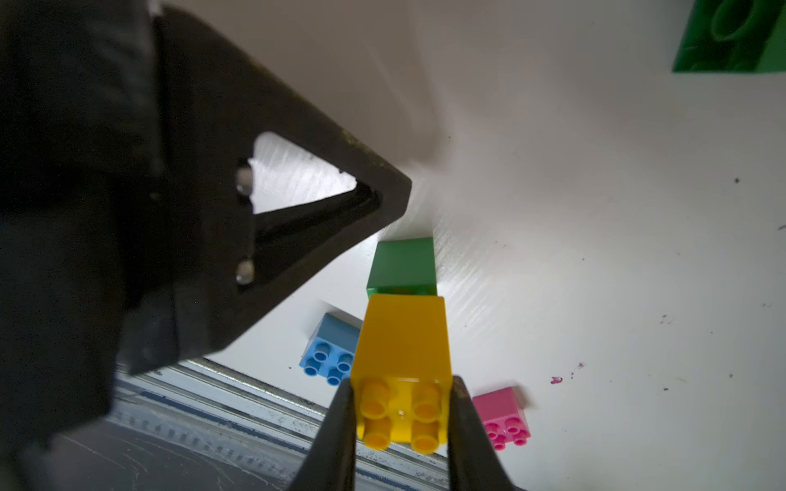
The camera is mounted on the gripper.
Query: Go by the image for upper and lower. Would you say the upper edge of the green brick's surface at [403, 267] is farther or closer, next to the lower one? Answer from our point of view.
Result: Farther
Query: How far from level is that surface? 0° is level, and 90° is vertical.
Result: 85 deg
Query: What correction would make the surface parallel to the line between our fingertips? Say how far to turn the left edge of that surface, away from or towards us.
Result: Turn it 7 deg towards us
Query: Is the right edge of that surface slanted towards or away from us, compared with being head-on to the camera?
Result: Towards
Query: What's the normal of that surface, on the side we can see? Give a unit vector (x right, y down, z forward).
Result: (-0.12, -0.81, -0.57)
